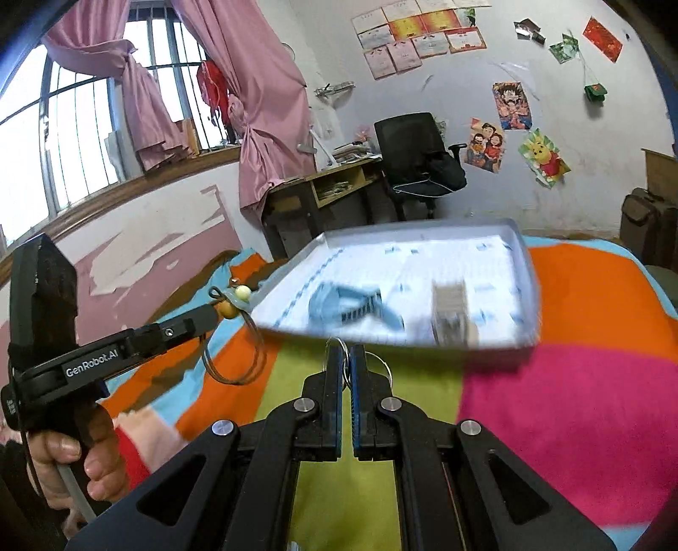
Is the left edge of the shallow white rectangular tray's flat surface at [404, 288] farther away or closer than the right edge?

farther away

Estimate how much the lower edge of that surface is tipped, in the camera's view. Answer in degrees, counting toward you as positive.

54

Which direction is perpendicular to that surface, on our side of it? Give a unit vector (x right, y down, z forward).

(-0.32, -0.82, -0.47)

